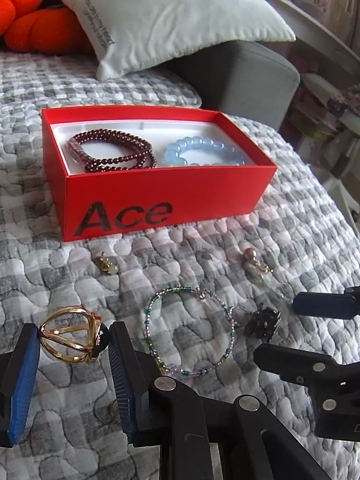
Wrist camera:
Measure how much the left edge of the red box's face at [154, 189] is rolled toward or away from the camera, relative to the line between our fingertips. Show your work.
Normal (right, down, forward): [0.43, 0.76, -0.48]
Line between the fingertips: [0.93, 0.02, 0.37]
Result: 14° toward the camera.
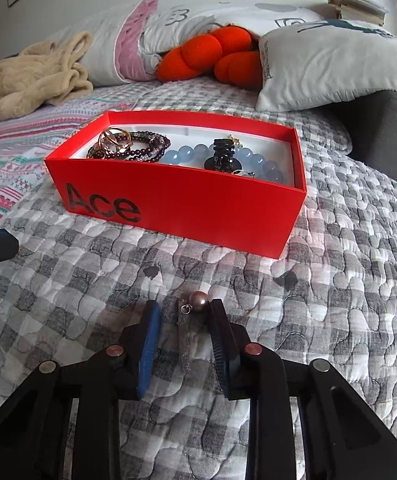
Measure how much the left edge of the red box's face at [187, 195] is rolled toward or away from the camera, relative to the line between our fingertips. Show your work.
Normal (right, down, forward): [-0.29, 0.73, -0.61]
Line between the fingertips: [1.00, 0.00, 0.06]
Result: 19° away from the camera.
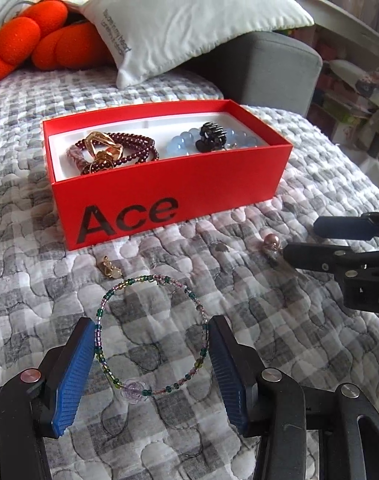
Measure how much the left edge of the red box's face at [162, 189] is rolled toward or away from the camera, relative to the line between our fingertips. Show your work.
Normal (right, down, forward): [0.44, 0.72, -0.54]
Line between the fingertips: [0.99, 0.01, 0.14]
Result: 21° toward the camera.
